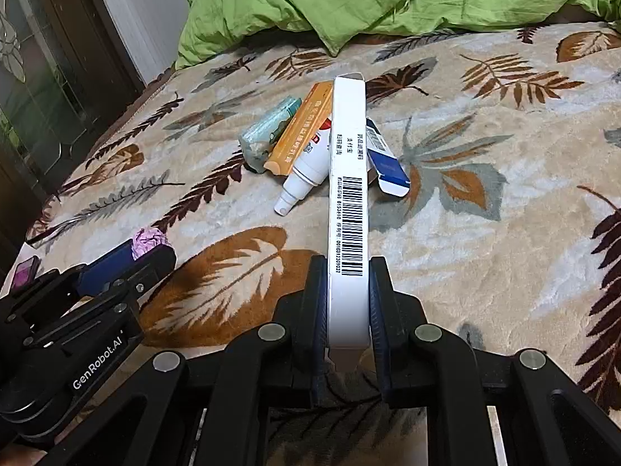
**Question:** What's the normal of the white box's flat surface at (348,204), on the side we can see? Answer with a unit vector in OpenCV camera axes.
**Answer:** x=0.01, y=-0.31, z=-0.95

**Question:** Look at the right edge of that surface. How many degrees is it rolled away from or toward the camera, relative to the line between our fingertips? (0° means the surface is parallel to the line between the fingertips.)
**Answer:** Away from the camera by 5°

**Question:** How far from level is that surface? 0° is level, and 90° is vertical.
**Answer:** 30°

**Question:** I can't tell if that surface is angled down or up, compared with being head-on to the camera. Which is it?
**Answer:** Up

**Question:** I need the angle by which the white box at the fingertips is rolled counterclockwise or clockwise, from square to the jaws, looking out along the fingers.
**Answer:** Clockwise by 1°

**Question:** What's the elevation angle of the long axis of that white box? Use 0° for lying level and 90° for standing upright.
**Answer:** 22°

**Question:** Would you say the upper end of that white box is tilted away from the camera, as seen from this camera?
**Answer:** Yes

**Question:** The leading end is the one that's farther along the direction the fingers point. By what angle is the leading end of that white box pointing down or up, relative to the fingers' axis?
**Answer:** Up by 48°

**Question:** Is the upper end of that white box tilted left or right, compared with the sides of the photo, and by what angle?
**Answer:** Right by 1°

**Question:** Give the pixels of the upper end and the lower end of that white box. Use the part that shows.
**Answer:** (350,76) and (346,361)

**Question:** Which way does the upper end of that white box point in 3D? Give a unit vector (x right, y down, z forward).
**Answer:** x=0.05, y=-0.95, z=0.30

